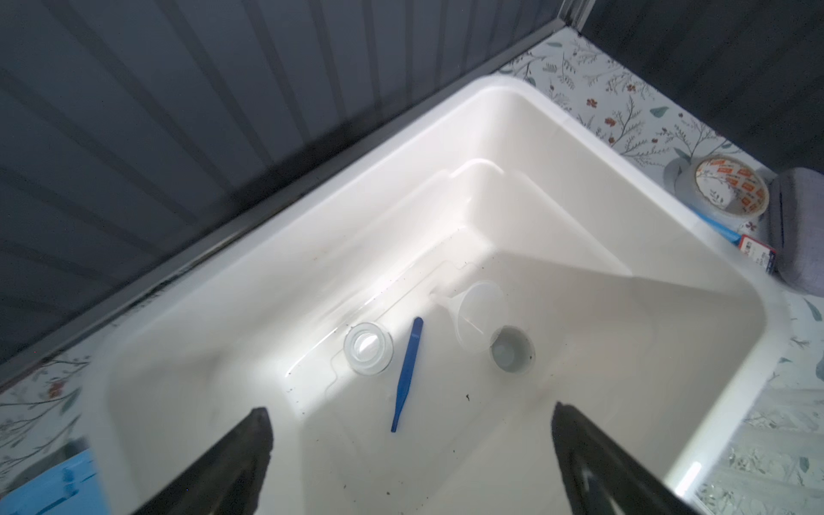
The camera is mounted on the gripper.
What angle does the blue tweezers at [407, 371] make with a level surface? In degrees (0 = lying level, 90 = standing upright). 1°
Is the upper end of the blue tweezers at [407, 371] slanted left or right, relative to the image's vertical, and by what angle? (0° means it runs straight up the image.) right by 13°
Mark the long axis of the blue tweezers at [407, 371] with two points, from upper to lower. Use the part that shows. [419, 317] and [393, 432]
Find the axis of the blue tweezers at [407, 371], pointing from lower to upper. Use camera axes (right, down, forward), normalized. (0.25, -0.91, 0.34)
